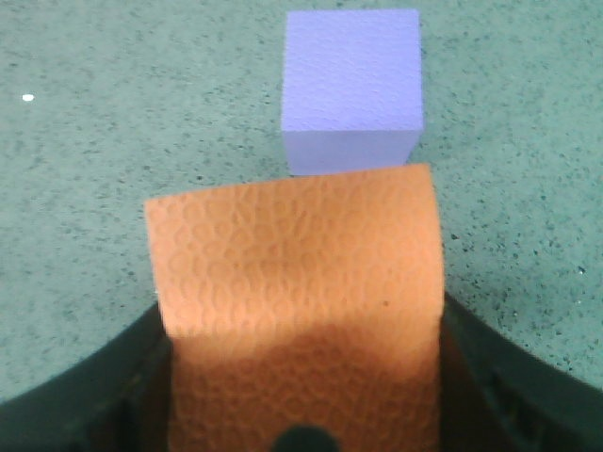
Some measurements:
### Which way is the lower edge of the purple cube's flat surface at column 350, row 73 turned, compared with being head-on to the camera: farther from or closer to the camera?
closer

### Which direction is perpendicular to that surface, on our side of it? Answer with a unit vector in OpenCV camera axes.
[-0.04, -0.23, -0.97]

